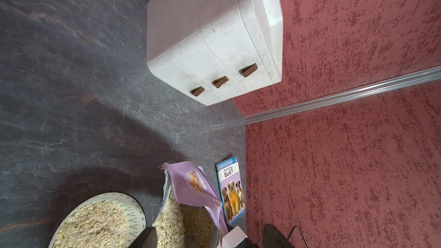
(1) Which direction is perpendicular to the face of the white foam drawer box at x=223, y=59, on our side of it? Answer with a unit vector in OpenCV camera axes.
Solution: [0.07, 0.95, -0.29]
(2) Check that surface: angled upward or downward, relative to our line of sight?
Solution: Downward
